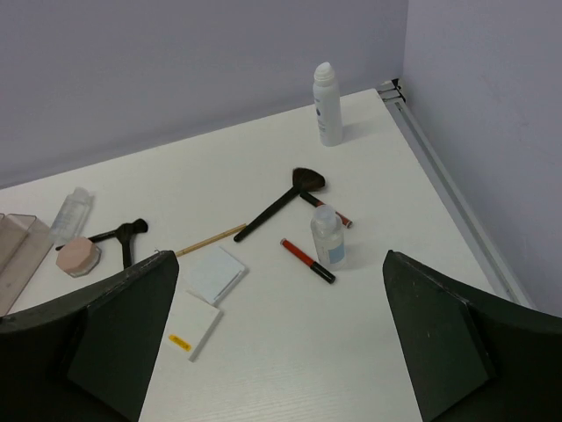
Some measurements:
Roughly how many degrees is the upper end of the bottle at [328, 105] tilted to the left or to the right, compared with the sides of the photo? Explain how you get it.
Ends: upper [324, 62]; lower [331, 145]
Result: 5 degrees left
